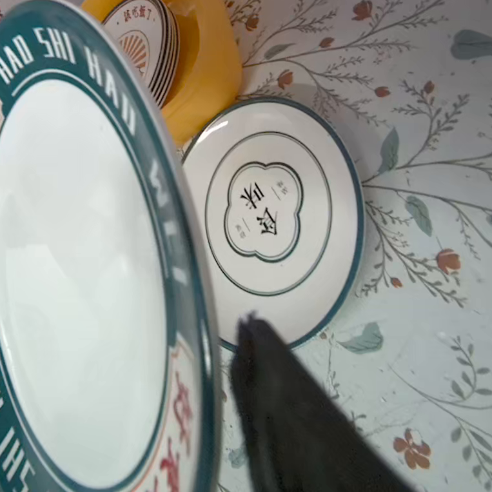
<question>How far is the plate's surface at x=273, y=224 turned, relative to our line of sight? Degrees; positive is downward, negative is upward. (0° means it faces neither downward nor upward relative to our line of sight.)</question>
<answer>-9</answer>
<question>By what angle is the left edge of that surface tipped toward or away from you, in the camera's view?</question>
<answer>37° away from me</answer>
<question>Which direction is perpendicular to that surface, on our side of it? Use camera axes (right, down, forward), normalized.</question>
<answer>(-0.65, -0.10, -0.76)</answer>
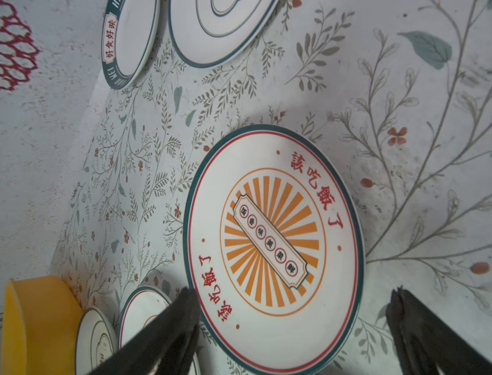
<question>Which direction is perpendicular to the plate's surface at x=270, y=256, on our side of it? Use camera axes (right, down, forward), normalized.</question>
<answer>(-0.71, -0.02, -0.70)</answer>
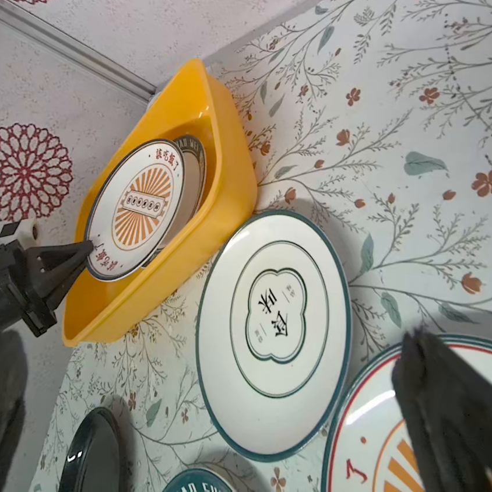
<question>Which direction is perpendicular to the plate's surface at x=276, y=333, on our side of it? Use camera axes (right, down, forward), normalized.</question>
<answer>(-0.73, -0.22, -0.64)</answer>
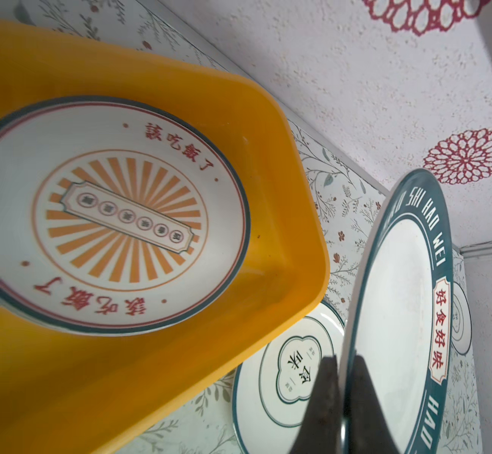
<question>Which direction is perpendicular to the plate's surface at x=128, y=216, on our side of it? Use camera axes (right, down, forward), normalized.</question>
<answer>(0.44, -0.21, -0.87)</answer>
